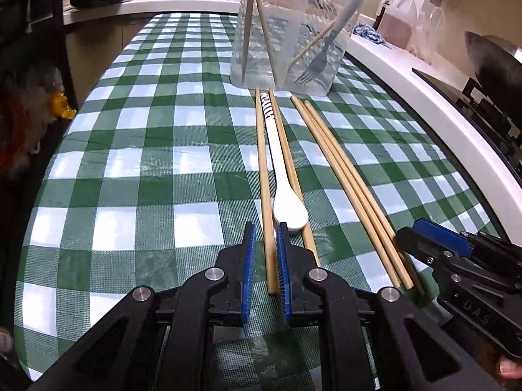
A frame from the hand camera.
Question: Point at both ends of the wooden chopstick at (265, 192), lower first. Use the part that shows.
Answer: (273, 294) and (257, 88)

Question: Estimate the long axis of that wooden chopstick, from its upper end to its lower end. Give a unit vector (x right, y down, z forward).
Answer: [0.05, 0.81, -0.59]

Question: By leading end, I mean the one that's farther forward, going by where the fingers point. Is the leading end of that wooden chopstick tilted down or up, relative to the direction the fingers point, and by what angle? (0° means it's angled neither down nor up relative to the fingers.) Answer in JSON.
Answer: {"direction": "up", "degrees": 32}

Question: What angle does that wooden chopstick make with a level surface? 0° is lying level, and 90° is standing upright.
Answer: 1 degree

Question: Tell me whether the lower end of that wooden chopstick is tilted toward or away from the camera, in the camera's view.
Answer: Toward

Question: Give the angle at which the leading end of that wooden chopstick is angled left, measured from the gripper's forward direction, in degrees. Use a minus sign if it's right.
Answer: 4

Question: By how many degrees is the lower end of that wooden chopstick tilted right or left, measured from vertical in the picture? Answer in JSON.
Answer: {"direction": "right", "degrees": 4}

